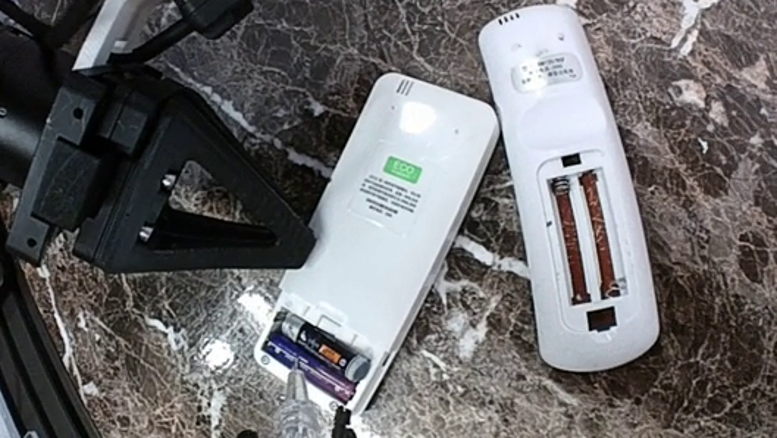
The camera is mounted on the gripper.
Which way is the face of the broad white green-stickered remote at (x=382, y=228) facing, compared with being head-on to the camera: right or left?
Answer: Left
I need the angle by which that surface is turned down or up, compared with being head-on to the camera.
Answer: Up by 8°
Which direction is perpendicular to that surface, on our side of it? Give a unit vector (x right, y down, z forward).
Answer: [-0.29, -0.15, -0.94]
